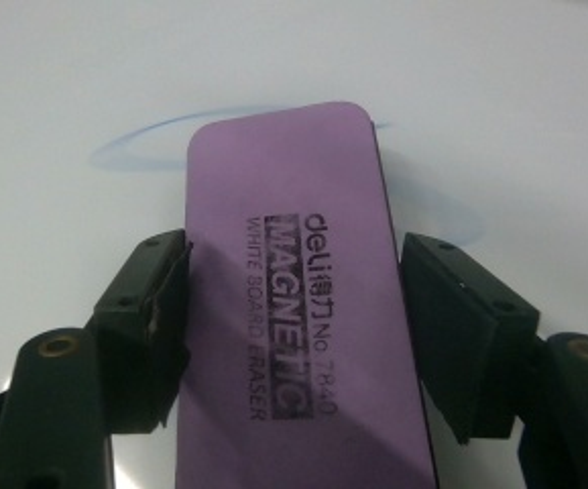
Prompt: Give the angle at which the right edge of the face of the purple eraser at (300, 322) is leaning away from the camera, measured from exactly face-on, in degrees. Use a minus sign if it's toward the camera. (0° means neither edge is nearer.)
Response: -5

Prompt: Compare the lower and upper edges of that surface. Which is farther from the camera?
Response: Upper

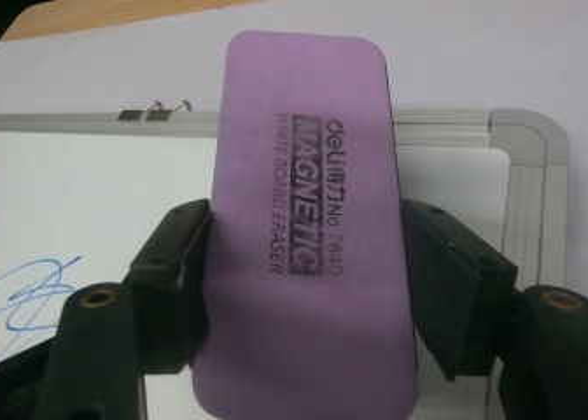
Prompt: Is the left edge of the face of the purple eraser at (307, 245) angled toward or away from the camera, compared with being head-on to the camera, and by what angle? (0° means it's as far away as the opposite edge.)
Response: Toward by 5 deg

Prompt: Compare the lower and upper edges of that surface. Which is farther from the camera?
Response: Upper

